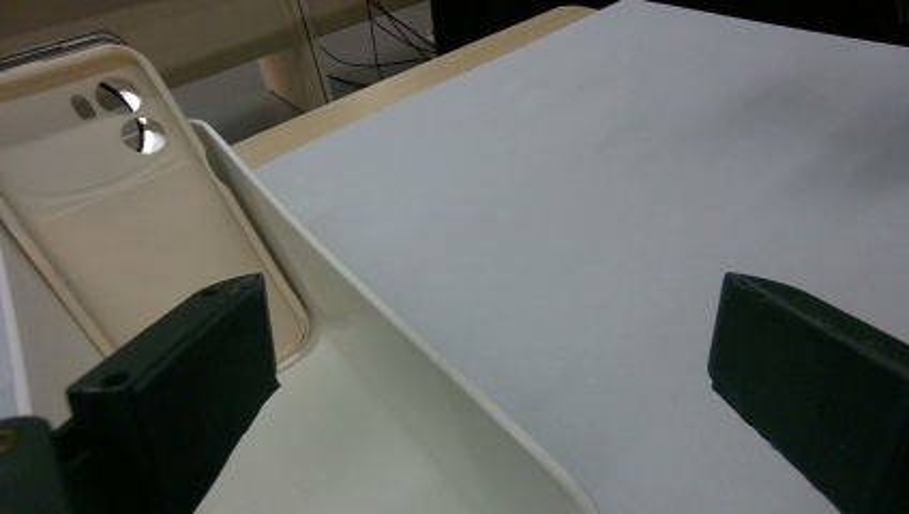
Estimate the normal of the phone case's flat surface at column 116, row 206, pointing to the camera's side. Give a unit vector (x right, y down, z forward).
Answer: x=0.41, y=-0.11, z=-0.90
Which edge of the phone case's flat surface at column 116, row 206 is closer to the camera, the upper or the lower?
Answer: The lower edge
